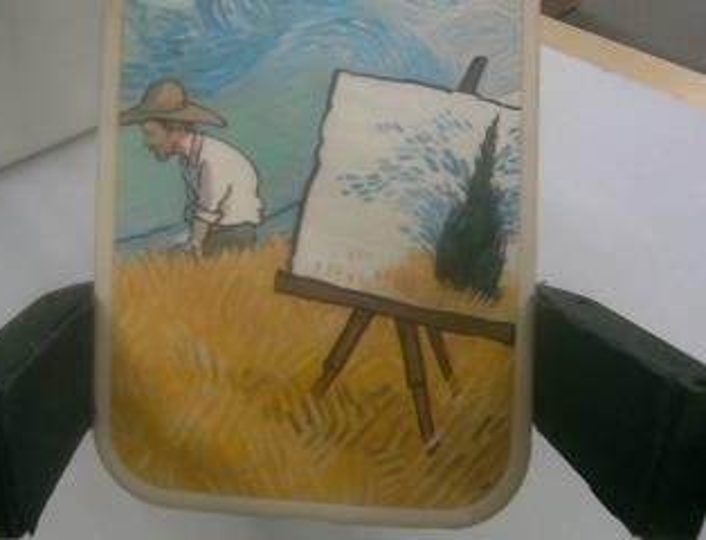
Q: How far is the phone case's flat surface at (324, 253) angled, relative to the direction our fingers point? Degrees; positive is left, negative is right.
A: 1
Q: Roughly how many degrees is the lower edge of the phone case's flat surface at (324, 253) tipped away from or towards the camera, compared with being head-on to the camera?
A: Towards by 2°
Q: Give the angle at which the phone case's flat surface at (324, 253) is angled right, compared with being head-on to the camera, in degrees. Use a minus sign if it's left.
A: 7
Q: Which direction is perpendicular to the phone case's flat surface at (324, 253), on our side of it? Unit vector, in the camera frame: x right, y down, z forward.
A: (0.17, 0.01, -0.99)
